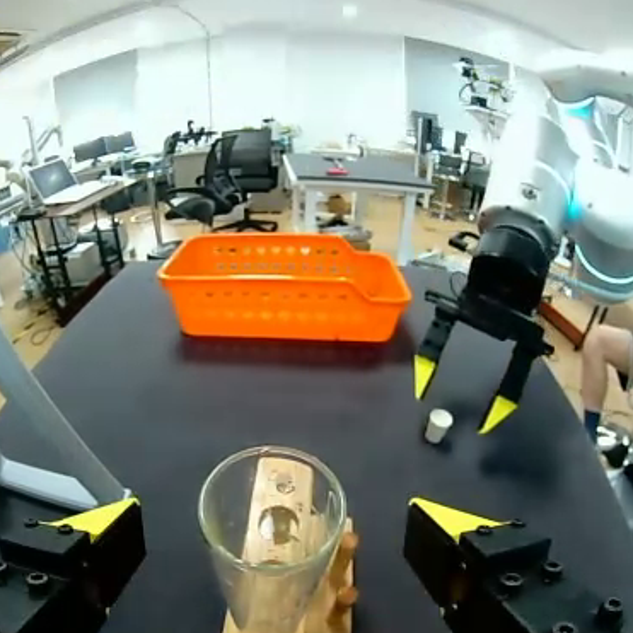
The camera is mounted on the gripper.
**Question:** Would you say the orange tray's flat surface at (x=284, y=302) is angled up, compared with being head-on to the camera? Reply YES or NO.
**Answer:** NO

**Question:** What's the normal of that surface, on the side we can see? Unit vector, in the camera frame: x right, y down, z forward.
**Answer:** [-0.01, 0.64, -0.77]

